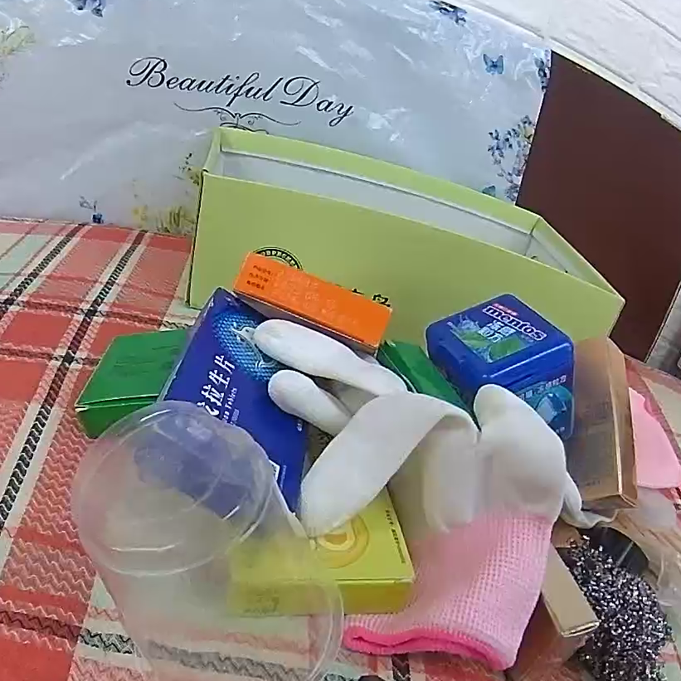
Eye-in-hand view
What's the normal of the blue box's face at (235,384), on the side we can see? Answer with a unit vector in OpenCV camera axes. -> [0.59, -0.69, -0.42]
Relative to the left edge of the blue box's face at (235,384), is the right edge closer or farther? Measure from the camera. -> farther
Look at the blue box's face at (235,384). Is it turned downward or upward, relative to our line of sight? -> up
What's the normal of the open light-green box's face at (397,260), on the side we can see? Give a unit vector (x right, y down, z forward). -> [0.08, 0.51, -0.86]
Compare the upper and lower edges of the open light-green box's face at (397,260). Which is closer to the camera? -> upper
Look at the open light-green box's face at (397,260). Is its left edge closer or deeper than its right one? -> closer
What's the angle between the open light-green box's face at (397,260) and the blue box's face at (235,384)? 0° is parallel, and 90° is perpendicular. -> 87°
